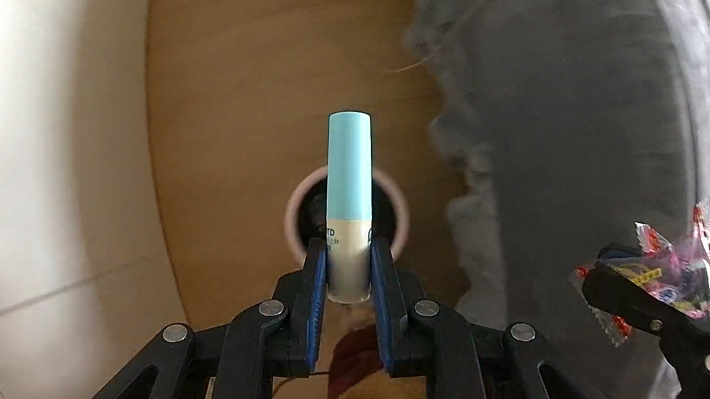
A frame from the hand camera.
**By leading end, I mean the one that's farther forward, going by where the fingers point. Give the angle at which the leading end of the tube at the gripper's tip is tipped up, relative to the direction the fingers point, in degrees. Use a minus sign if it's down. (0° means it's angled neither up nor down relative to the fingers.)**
68

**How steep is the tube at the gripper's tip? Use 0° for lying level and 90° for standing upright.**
1 deg

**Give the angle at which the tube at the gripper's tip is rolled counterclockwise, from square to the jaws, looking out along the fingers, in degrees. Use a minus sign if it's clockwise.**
0

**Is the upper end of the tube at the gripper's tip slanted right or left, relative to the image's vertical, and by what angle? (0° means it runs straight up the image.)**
0 deg

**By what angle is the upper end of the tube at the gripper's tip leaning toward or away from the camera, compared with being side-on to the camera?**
Toward the camera by 1 deg

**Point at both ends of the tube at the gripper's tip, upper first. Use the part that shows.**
column 350, row 111 and column 349, row 304

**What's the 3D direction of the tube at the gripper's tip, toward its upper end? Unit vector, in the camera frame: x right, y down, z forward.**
x=0.01, y=-1.00, z=0.01

